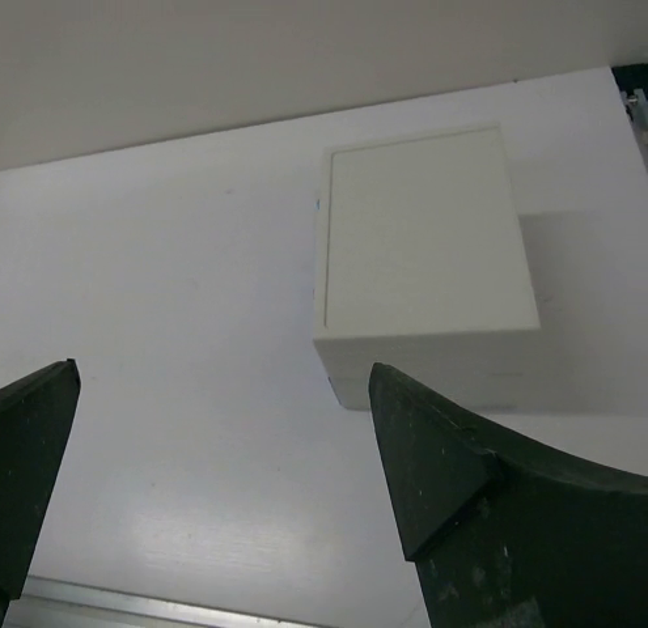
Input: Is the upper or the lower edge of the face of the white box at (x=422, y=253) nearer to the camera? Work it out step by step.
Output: Normal (right, down, forward): (-0.19, -0.51, -0.84)
Result: the lower edge
